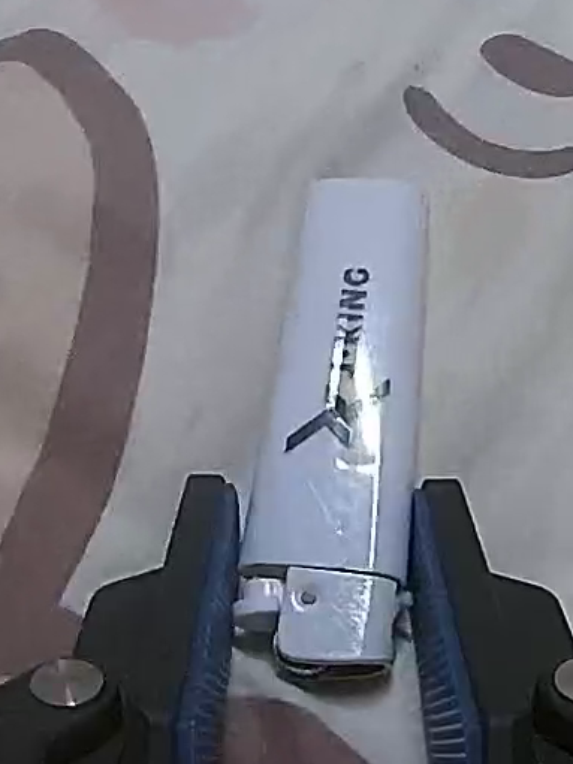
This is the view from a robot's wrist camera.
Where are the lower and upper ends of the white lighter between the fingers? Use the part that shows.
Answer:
(316, 680) and (367, 178)
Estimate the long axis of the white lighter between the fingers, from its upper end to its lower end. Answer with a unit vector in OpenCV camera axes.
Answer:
[-0.12, 0.82, -0.55]
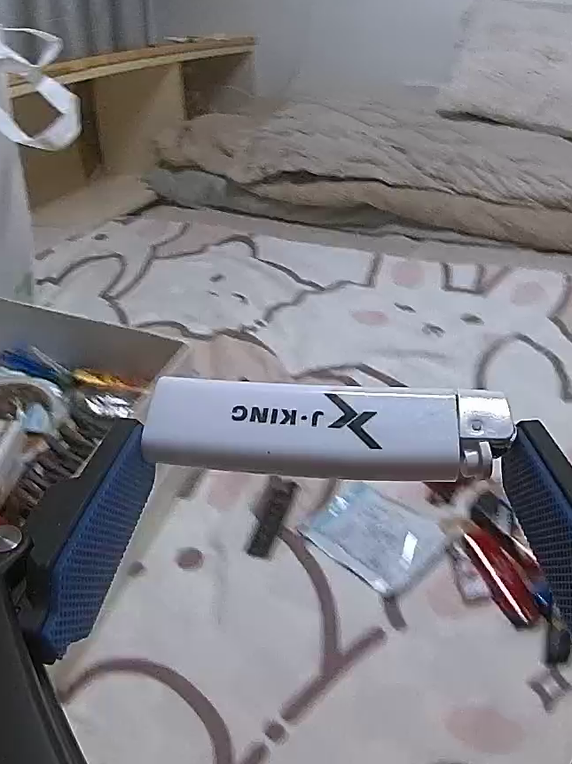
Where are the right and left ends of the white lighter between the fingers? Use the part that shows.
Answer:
(515, 439) and (141, 417)
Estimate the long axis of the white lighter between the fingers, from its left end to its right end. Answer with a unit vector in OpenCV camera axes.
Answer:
[0.98, 0.06, -0.18]
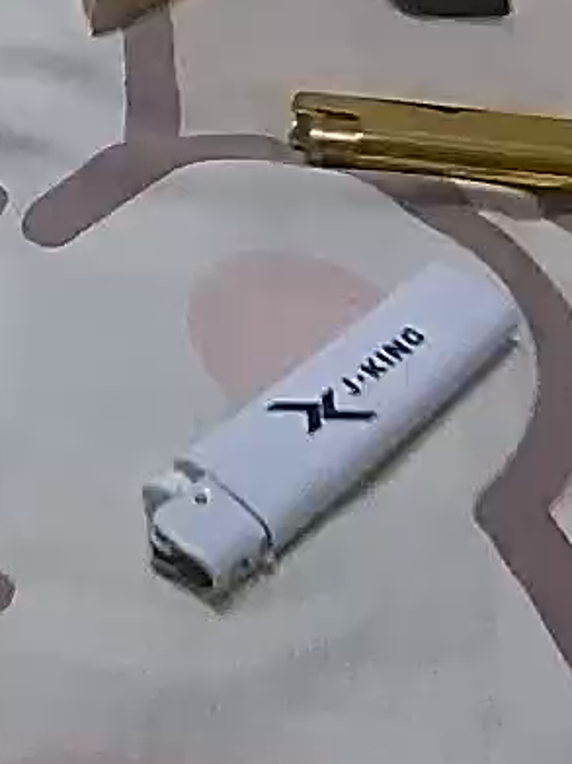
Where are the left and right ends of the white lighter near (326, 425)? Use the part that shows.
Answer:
(154, 567) and (492, 278)
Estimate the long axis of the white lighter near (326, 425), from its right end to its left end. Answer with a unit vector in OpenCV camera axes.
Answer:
[-0.66, 0.53, -0.53]
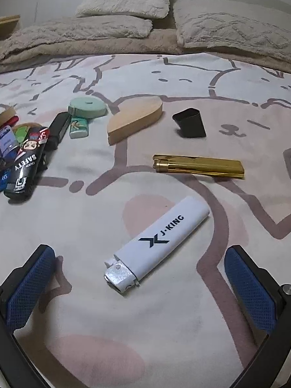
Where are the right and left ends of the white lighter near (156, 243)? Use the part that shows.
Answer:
(202, 199) and (109, 284)
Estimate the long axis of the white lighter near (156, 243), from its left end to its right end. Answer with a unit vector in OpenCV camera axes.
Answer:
[0.71, -0.54, 0.46]
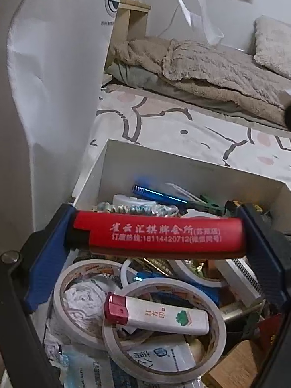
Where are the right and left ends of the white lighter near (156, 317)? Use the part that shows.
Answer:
(210, 324) and (104, 305)
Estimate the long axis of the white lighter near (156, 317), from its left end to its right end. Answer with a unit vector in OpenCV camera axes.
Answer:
[0.91, 0.35, 0.21]
